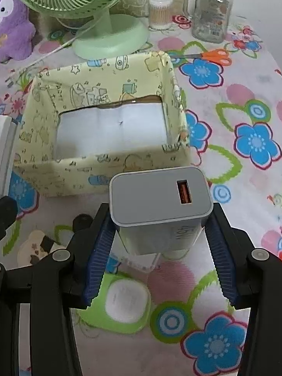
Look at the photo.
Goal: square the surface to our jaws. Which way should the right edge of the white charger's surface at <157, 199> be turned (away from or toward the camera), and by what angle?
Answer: turn it 1 degree away from the camera
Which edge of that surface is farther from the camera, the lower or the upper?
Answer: upper
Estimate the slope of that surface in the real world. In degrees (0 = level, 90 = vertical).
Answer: 5 degrees
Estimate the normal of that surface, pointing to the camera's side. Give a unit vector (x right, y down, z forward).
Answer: (-0.08, -0.43, -0.90)
